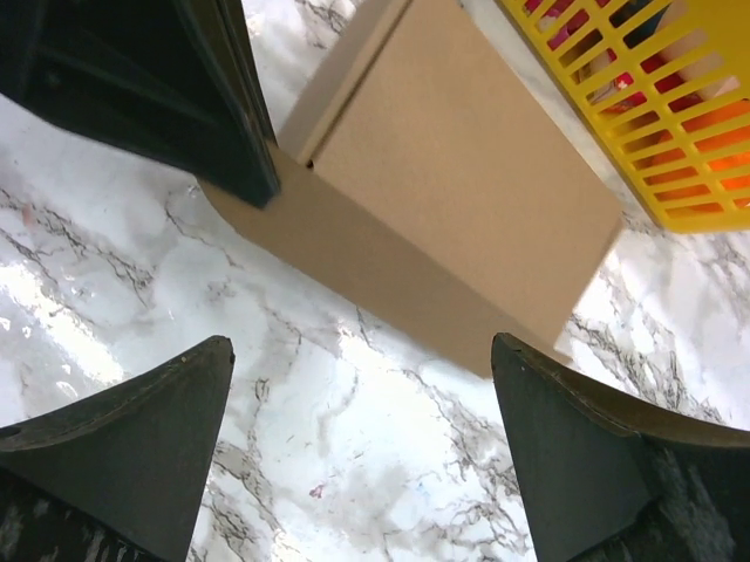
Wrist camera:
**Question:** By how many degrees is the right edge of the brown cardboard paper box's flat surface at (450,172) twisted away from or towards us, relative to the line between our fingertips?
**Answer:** 31 deg away.

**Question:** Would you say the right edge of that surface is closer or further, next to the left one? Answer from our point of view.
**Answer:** Further.

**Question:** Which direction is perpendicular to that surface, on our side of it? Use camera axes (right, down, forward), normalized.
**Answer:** [0.51, 0.19, -0.84]

